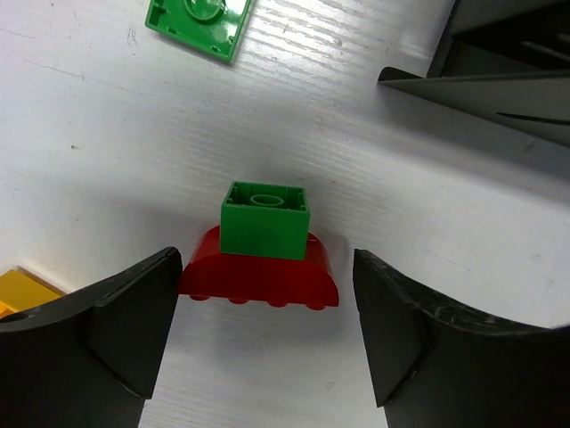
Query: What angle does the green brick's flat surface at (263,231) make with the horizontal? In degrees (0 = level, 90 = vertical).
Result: 1 degree
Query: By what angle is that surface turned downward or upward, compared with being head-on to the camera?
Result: Down by 23 degrees
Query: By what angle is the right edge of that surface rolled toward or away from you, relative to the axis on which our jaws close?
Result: Away by 1 degree
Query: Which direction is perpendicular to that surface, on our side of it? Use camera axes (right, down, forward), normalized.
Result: (0.02, 0.34, -0.94)
